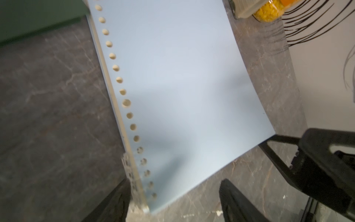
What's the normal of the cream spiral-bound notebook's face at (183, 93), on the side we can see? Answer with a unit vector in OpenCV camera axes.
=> x=0.49, y=-0.16, z=-0.86
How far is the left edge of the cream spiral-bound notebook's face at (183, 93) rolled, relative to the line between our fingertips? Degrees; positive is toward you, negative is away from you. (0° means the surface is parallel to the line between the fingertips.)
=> 29
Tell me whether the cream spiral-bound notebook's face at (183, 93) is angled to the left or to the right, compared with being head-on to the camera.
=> To the right.
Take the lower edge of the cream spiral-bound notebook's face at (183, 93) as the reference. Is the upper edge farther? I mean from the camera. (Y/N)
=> Y
